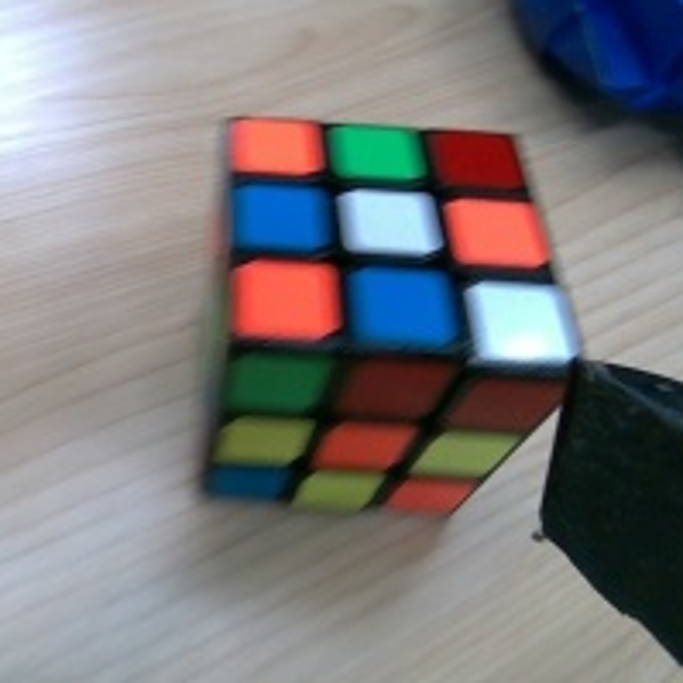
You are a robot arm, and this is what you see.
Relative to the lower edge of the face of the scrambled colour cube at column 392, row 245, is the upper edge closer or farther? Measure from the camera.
farther
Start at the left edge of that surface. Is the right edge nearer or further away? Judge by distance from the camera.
further away
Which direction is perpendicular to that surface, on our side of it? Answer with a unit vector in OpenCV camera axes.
x=0.24, y=-0.58, z=-0.78
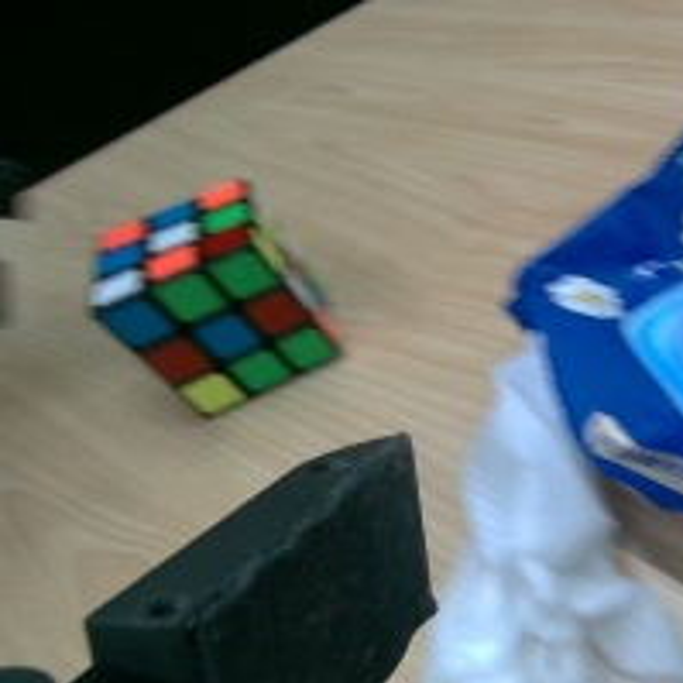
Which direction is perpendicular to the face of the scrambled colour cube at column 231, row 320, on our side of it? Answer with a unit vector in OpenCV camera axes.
x=0.13, y=0.50, z=-0.86
